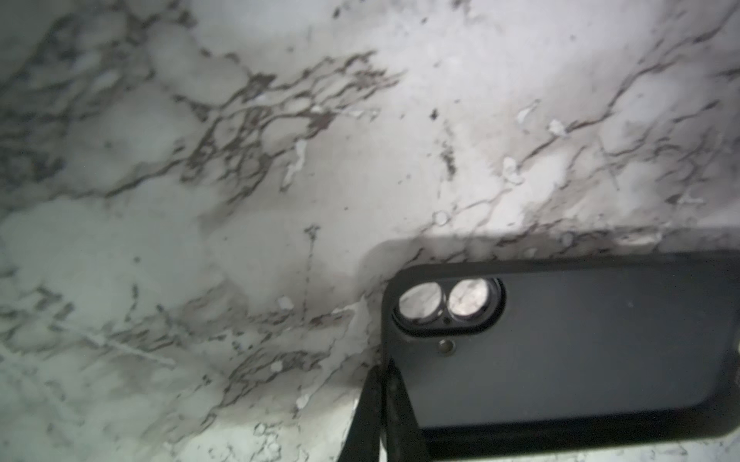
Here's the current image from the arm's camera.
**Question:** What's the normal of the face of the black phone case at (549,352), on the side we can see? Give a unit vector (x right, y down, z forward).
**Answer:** [0.03, 0.21, -0.98]

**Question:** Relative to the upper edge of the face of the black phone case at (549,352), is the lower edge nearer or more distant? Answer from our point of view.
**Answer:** More distant.

